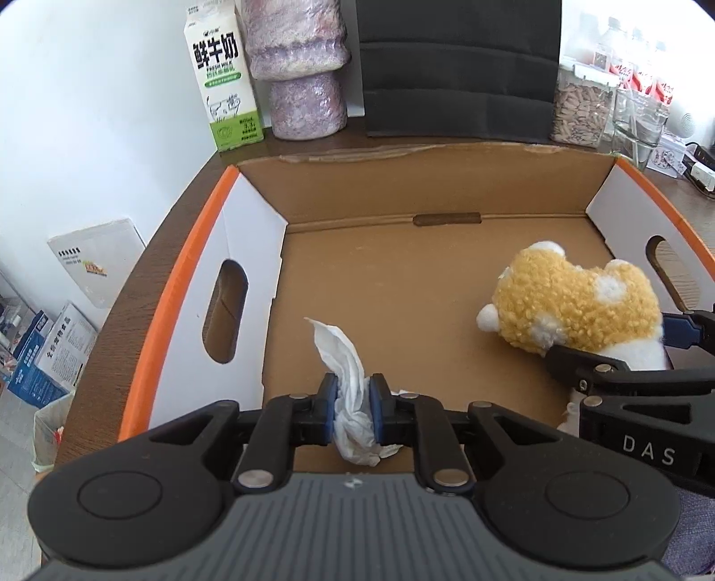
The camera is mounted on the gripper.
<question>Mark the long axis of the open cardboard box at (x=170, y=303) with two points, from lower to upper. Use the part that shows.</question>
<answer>(x=130, y=447) and (x=233, y=166)</answer>
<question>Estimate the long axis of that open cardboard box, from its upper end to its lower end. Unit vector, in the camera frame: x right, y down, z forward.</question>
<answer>[0.05, 0.74, -0.67]</answer>
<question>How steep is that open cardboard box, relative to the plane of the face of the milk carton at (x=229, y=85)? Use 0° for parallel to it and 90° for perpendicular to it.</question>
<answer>80 degrees.</answer>
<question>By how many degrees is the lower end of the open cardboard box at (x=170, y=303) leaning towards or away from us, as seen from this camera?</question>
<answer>43 degrees towards us.</answer>
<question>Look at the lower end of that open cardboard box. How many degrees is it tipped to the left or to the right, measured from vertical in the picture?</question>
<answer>20 degrees to the left.</answer>
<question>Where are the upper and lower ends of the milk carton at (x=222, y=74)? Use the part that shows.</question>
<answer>(x=206, y=2) and (x=241, y=147)</answer>
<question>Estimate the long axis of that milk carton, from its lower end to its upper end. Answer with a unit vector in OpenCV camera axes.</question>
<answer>[-0.09, -0.68, -0.73]</answer>
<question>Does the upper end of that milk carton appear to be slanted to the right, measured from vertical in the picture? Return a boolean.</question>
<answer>False</answer>
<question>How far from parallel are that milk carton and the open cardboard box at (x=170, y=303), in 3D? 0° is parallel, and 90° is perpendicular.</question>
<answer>89 degrees.</answer>
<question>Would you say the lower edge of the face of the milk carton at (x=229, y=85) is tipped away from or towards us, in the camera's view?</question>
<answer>Away from us.</answer>
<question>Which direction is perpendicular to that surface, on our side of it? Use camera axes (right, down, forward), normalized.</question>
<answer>[0.21, 0.70, -0.68]</answer>
